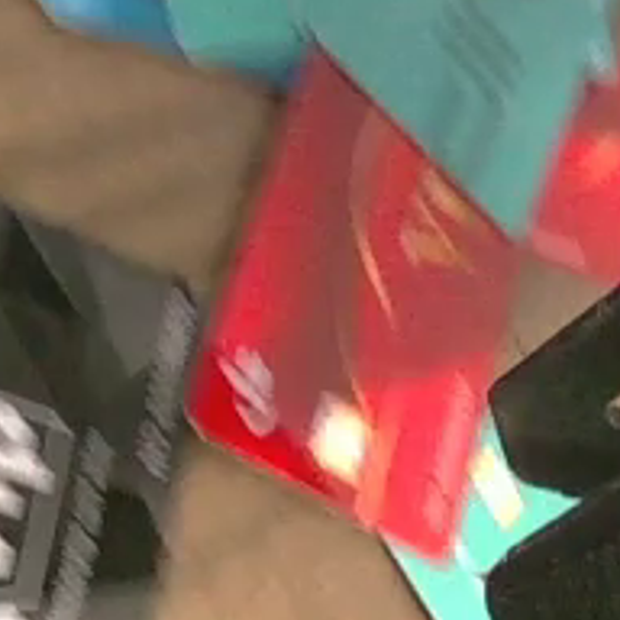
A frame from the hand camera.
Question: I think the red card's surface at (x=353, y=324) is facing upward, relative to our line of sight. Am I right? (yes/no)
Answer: Yes

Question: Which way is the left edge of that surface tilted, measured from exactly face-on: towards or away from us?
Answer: Towards

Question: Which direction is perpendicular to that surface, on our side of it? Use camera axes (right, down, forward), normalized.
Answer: (0.60, -0.27, -0.75)

